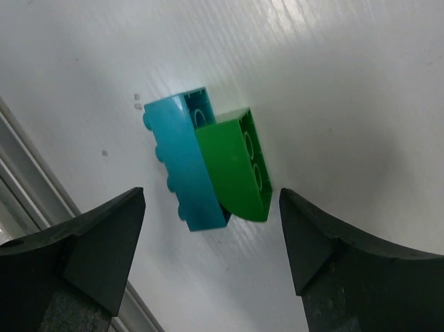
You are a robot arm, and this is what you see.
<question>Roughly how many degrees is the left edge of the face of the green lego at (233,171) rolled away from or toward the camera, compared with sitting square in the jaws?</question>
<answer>away by 13°</answer>
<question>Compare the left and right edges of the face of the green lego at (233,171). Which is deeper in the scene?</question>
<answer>left</answer>
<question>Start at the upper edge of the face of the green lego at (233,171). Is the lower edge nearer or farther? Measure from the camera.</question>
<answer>farther</answer>
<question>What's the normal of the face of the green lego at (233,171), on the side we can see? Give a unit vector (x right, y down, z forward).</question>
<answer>(-0.23, 0.34, -0.91)</answer>
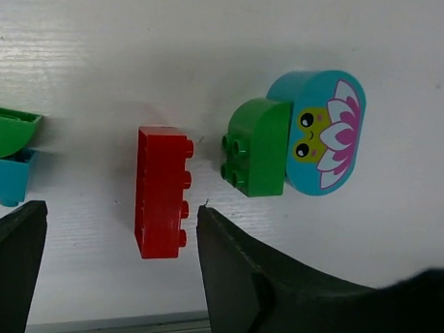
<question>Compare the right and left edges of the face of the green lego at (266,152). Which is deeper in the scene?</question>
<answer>right</answer>
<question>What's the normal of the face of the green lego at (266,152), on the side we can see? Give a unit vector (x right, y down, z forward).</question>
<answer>(0.32, 0.23, -0.92)</answer>
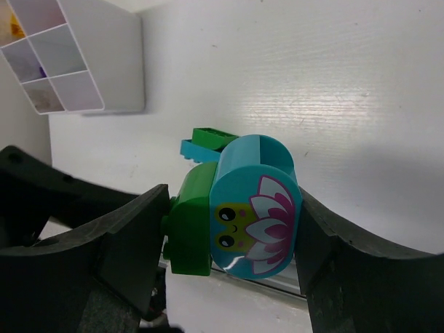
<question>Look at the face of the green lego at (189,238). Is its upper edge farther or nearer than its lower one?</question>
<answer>nearer</answer>
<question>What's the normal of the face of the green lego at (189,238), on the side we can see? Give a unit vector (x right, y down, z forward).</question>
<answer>(-0.16, 0.44, -0.88)</answer>
